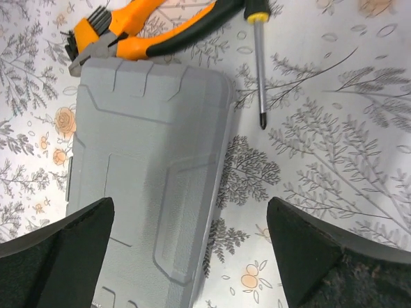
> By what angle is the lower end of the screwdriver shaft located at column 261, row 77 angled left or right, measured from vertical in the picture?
Right by 3°
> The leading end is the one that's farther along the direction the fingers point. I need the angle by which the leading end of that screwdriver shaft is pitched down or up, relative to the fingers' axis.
Up by 43°
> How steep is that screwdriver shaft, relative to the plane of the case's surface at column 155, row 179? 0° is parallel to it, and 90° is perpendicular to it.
1°
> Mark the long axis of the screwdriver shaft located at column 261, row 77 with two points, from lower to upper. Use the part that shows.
column 263, row 129 and column 258, row 20
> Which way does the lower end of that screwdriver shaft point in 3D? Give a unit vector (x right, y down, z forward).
[0.06, 1.00, 0.00]
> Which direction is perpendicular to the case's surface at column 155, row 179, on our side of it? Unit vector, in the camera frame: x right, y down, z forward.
[-0.31, 0.05, -0.95]
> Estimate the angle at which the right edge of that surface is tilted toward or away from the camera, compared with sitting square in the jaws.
Toward the camera by 21°
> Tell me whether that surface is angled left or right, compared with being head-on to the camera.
Left
